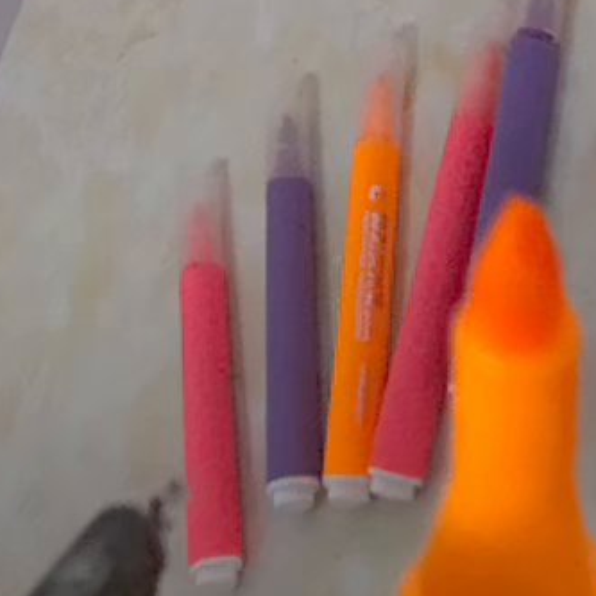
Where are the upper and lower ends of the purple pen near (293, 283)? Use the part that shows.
(293, 76) and (293, 509)

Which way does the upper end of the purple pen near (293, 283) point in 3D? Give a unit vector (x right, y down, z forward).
[-0.03, -0.87, 0.50]

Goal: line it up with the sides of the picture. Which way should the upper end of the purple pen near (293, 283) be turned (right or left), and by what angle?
0 deg.

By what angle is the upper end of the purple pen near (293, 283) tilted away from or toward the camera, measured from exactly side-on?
Away from the camera by 31 deg.

